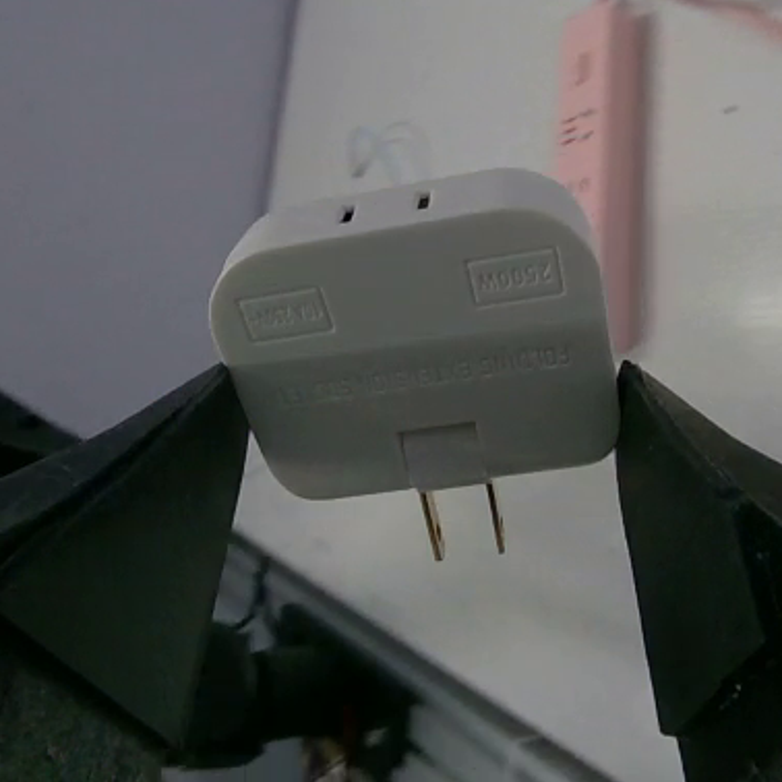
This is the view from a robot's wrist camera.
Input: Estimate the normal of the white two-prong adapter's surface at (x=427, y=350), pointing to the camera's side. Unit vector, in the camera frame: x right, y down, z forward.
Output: [-0.10, 0.61, -0.79]
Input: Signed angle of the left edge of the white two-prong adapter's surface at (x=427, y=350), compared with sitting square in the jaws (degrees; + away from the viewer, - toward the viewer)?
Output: 1
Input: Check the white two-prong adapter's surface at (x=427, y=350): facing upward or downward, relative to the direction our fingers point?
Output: upward
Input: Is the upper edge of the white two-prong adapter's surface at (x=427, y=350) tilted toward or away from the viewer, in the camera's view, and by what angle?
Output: toward the viewer by 35 degrees
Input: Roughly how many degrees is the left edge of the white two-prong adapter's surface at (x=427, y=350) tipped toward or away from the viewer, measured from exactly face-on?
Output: away from the viewer by 5 degrees
